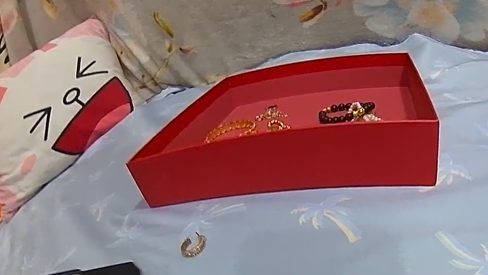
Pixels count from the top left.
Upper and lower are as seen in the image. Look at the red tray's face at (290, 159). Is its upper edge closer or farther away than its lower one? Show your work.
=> Normal (right, down, forward): x=-0.31, y=0.44, z=-0.84
Result: closer
